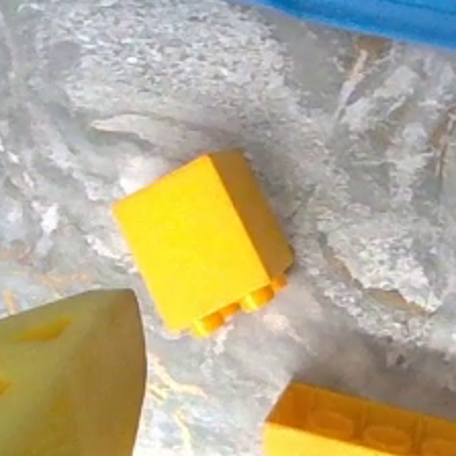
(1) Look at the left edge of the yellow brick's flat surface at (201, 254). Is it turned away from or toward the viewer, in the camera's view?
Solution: Away from the viewer.
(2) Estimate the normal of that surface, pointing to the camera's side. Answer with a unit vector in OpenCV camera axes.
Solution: (-0.28, 0.16, -0.95)
